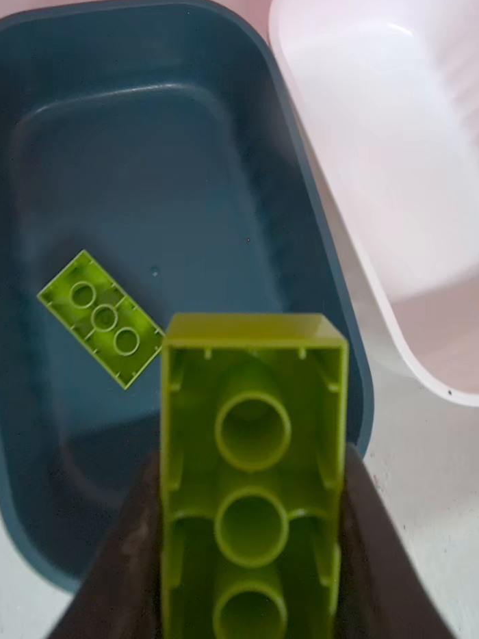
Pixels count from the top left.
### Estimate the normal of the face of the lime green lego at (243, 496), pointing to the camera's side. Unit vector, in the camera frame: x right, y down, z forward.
[0.04, 0.19, -0.98]

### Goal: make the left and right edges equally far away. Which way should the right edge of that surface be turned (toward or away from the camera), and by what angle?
Turn it toward the camera by 3 deg

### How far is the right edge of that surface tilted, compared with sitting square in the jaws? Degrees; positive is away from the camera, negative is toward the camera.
1

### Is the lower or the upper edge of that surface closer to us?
The upper edge

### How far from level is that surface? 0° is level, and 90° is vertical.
17 deg

